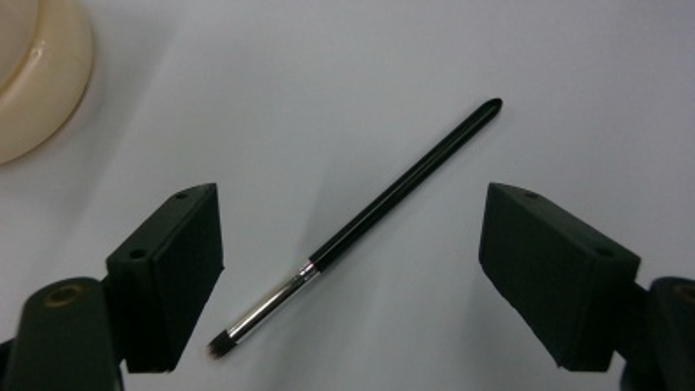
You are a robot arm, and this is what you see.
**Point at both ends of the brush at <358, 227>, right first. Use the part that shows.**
<501, 100> and <212, 354>

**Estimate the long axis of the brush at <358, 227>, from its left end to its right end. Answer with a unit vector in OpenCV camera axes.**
x=0.75, y=-0.65, z=0.15

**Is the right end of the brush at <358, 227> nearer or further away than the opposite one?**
Further away.

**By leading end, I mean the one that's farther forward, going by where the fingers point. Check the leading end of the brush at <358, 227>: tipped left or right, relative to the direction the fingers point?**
Right.

